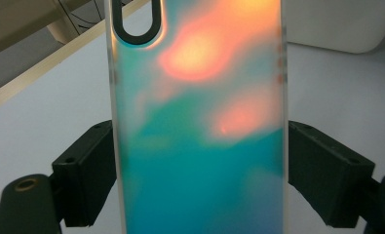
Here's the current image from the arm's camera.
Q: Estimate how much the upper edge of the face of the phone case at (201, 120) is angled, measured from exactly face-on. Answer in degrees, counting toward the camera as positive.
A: 6
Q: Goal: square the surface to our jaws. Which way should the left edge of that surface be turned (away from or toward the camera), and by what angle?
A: turn it away from the camera by 1°
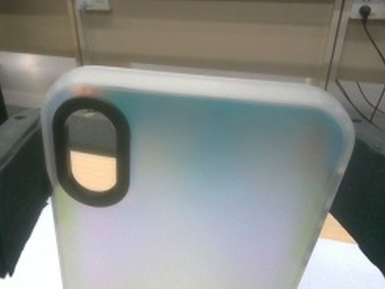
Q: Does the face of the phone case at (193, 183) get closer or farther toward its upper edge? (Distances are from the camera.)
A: closer
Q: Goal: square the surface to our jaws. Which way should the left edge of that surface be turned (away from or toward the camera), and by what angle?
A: turn it toward the camera by 6°
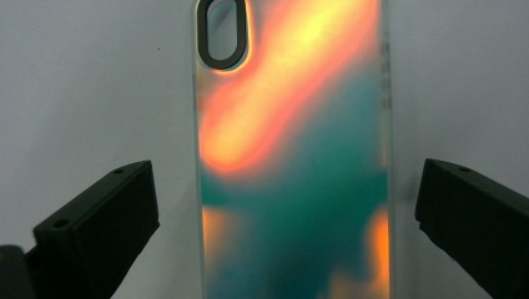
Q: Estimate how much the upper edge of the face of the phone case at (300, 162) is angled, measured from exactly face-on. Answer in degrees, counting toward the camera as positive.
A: 4
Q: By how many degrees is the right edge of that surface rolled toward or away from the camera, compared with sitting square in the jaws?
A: toward by 8°
